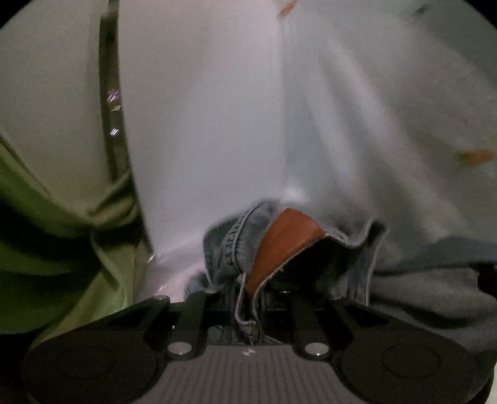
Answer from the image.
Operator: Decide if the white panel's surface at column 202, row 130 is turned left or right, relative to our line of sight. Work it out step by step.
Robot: Normal (right, down, forward): (0.74, 0.21, -0.64)
Result: Right.
